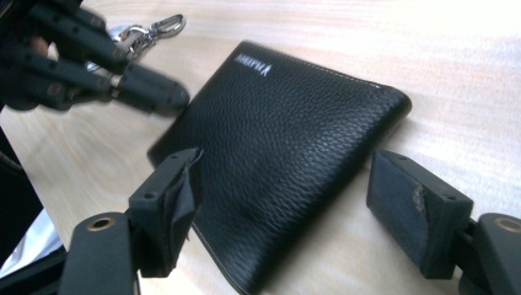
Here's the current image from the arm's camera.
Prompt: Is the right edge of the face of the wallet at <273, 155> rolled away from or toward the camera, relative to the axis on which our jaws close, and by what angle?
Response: Toward by 28°.

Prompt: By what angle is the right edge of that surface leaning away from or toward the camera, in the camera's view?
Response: Toward by 27°.

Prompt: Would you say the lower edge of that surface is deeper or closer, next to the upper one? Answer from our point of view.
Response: Closer.

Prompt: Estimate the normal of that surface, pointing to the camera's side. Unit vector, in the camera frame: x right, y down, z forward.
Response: x=-0.46, y=-0.38, z=-0.80

